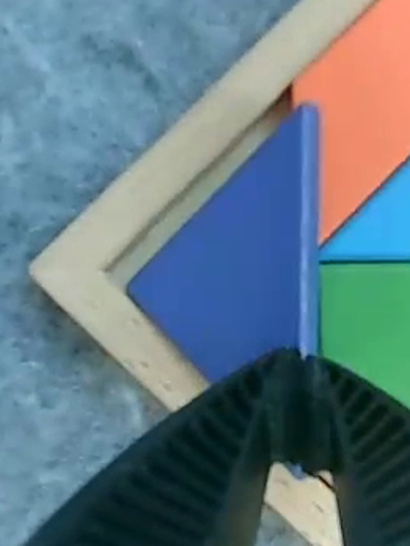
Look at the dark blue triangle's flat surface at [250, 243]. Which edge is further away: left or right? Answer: The left edge.
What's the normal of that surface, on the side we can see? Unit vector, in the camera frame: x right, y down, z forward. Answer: (-0.58, 0.02, -0.82)
